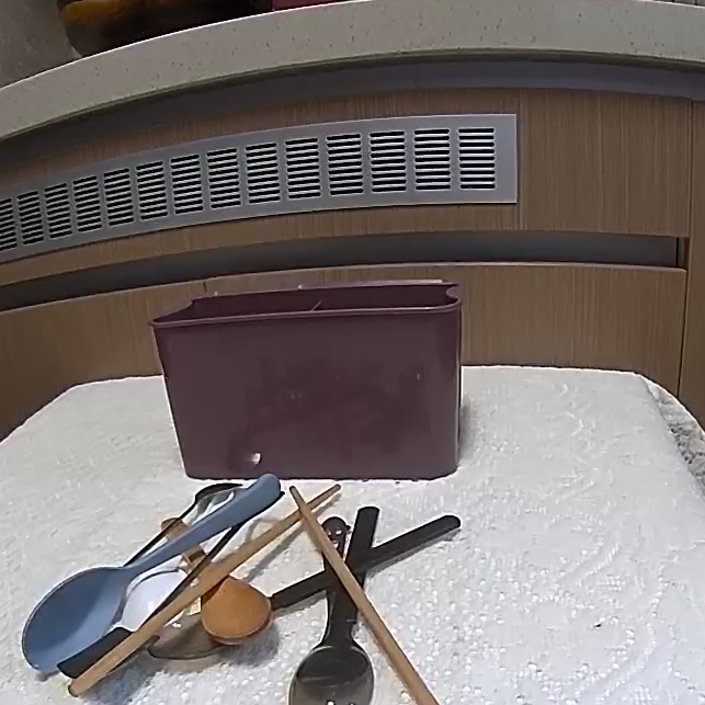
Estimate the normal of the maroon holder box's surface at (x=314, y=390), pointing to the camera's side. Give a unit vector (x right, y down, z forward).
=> x=-0.19, y=0.30, z=-0.93
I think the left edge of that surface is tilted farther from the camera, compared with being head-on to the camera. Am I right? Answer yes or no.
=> yes
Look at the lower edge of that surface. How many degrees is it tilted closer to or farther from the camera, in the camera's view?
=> farther by 22°
